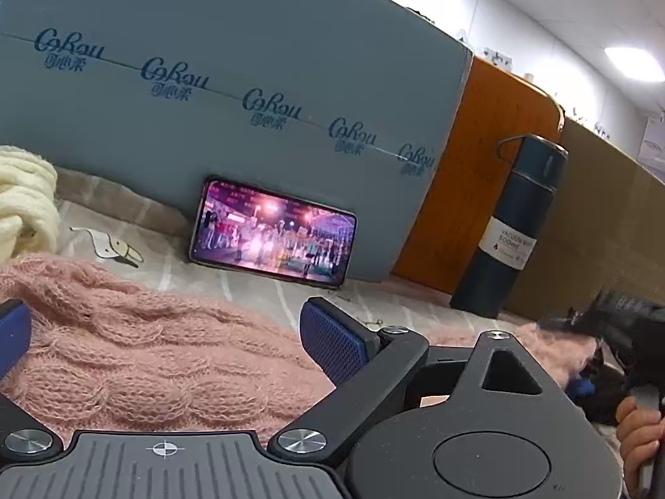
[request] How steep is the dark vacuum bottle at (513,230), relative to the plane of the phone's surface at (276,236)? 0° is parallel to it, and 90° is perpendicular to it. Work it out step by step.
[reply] Ends: lower (469,317); upper (548,139)
Axis, upper to lower (right, down, forward): [-0.39, 0.88, 0.28]
Other normal: [0.58, 0.03, -0.81]
Result: 25 deg
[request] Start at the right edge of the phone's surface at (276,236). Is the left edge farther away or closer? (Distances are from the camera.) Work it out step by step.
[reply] Normal (right, down, forward): [0.58, 0.03, -0.81]
Result: closer
